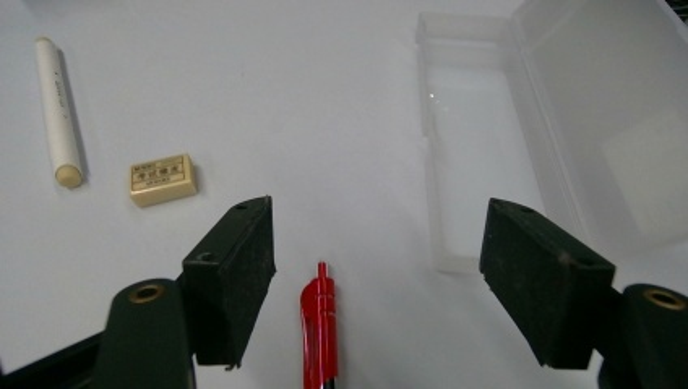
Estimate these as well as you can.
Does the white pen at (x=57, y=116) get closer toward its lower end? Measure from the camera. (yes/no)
Yes.
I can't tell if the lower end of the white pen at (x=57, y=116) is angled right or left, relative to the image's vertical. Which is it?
Right.
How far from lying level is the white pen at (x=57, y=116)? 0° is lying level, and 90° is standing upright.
0 degrees.
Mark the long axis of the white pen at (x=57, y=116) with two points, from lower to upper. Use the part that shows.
(x=69, y=187) and (x=43, y=37)
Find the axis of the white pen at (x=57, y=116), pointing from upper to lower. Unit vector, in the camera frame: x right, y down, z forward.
(0.49, 0.73, -0.47)
